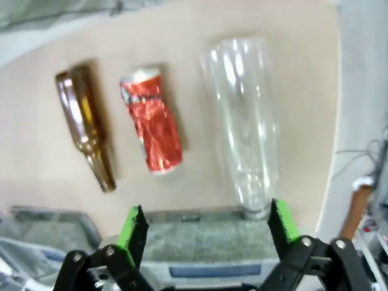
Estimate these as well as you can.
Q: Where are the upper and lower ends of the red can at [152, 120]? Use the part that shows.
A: [134, 70] and [170, 170]
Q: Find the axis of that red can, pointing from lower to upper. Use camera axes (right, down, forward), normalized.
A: (-0.26, -0.86, -0.44)
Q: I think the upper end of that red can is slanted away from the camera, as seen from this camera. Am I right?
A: no
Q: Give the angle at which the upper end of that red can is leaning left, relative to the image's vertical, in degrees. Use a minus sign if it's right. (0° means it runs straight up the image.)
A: 20
